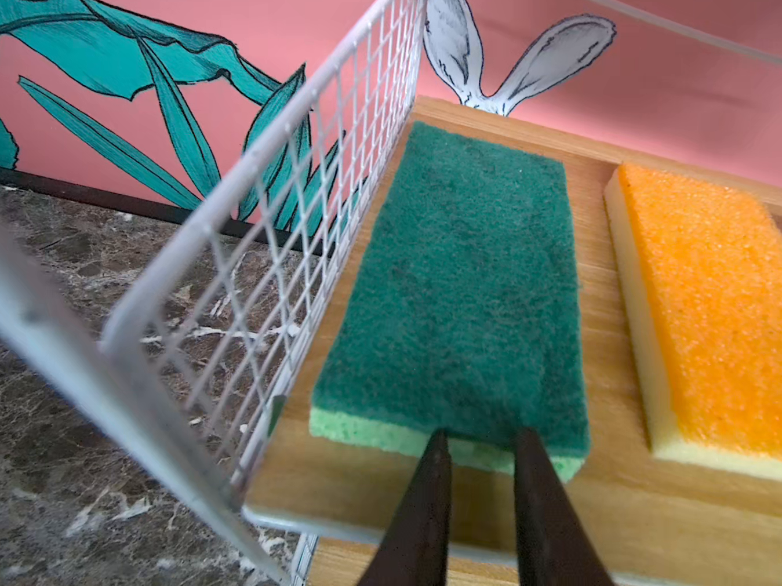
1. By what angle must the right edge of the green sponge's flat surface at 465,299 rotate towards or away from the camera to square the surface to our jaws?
Turn it 9° towards the camera.
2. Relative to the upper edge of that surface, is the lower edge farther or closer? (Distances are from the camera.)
Closer.
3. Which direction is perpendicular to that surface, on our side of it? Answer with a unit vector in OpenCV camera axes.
[0.00, -0.56, -0.83]
